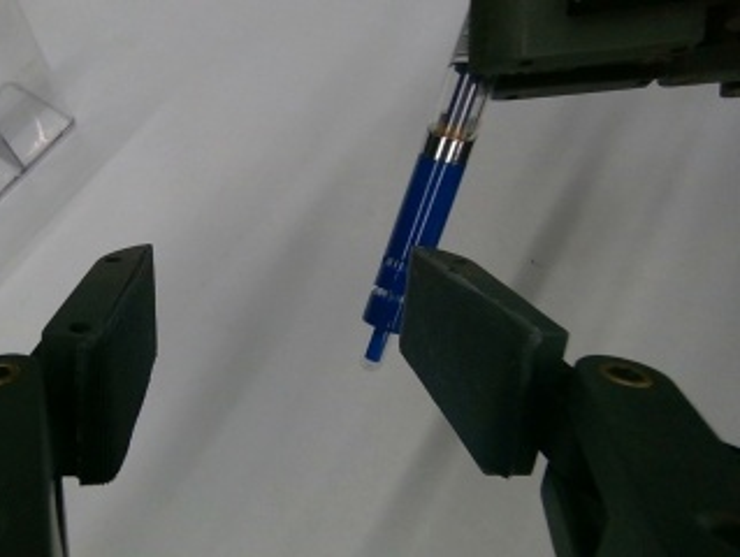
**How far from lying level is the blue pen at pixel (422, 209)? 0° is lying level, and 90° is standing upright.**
36 degrees

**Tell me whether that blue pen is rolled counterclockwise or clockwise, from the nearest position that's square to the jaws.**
clockwise

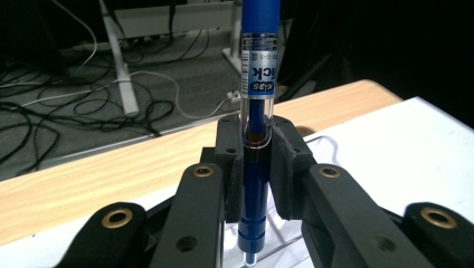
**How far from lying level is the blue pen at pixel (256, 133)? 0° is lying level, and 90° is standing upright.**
60 degrees

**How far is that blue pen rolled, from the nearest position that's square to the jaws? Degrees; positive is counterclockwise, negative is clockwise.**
0

